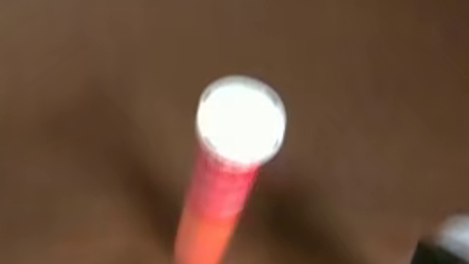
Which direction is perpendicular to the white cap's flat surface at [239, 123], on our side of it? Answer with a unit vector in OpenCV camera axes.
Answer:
[0.15, -0.52, -0.84]
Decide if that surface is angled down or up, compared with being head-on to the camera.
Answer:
up
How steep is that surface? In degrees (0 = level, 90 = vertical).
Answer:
4°
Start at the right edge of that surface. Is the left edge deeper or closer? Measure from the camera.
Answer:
closer
